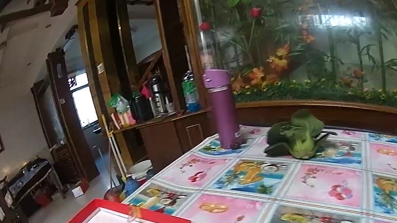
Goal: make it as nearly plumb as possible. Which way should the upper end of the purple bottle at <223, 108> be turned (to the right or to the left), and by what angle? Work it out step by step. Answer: Ends: upper <214, 67>; lower <232, 150>
Axis, lower to upper (right, down, forward): x=-0.25, y=-0.96, z=-0.12
Up: x=-0.23, y=-0.96, z=-0.13
Result: Turn it 1 deg to the right
